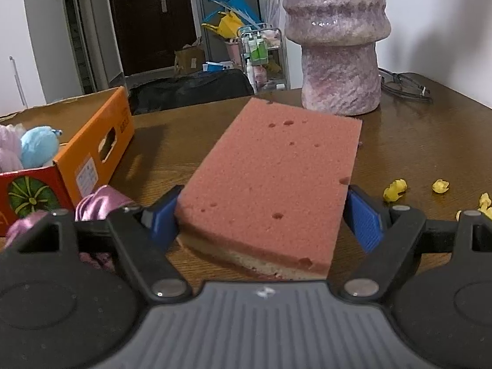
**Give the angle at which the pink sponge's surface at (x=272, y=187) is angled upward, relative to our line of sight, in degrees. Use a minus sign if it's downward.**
42

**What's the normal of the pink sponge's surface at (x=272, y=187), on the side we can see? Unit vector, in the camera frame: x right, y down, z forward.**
[-0.02, -0.68, -0.73]

